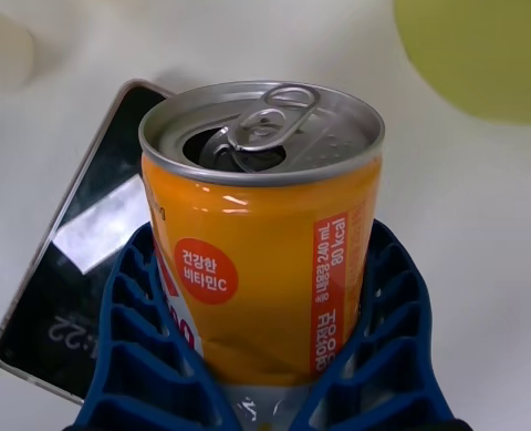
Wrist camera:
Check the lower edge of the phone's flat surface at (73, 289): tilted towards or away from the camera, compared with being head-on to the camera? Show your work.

Normal (right, down, forward): x=0.01, y=0.20, z=-0.98
Result: Away from the camera.

